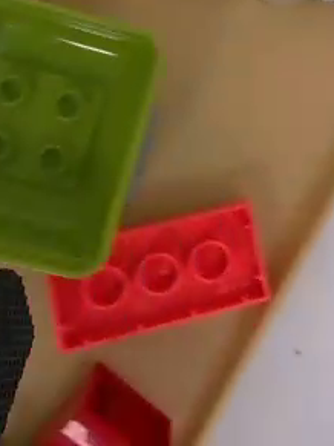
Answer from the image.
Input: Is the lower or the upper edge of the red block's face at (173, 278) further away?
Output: The lower edge
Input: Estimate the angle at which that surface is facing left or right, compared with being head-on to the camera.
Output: 1° left
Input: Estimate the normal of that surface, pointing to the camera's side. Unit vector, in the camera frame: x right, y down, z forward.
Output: [-0.03, 0.12, -0.99]
